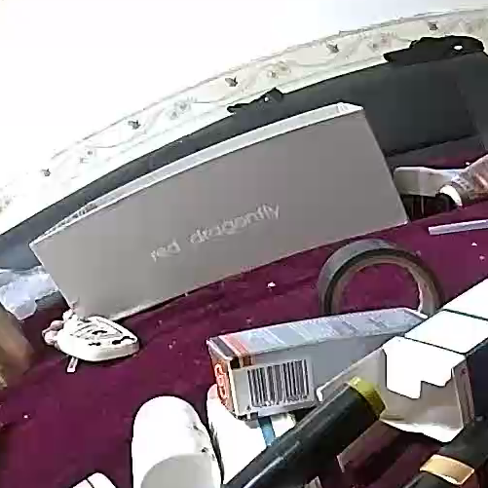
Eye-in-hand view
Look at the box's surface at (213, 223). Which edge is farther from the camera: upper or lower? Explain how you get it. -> Normal (right, down, forward): (-0.05, 0.30, -0.95)
Result: the lower edge
